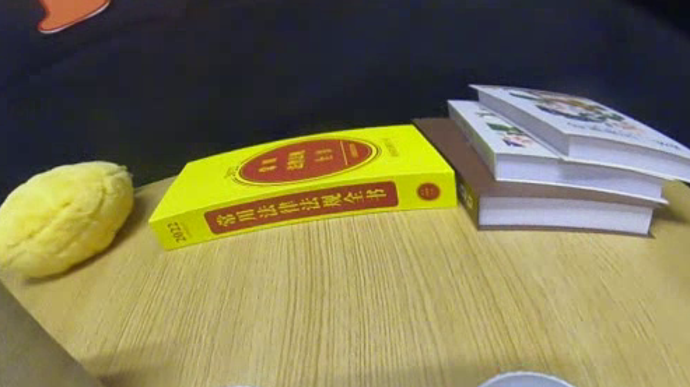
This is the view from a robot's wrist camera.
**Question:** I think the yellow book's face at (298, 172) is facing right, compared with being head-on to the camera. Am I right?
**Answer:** Nope.

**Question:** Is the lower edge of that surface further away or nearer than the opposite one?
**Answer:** Nearer.

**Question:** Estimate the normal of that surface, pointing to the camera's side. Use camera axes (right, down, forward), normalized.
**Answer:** [-0.17, -0.88, -0.44]

